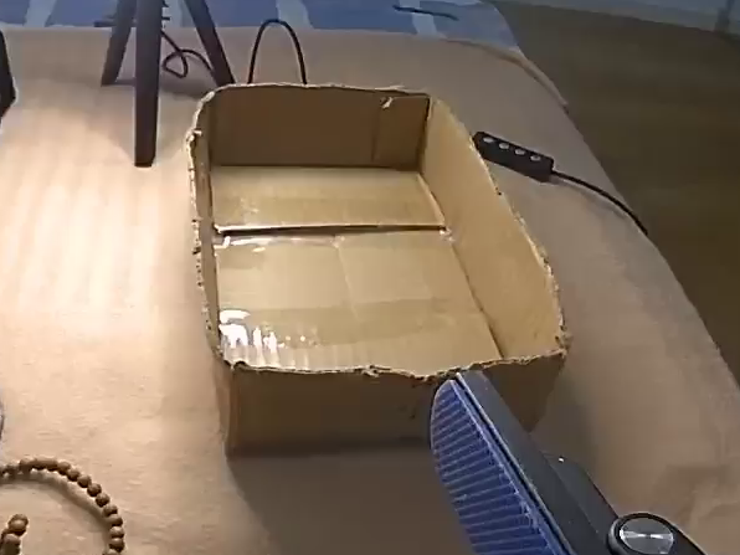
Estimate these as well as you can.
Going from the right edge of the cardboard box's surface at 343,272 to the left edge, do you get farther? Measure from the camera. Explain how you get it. Normal (right, down, forward): (0.16, -0.76, -0.63)
Result: No
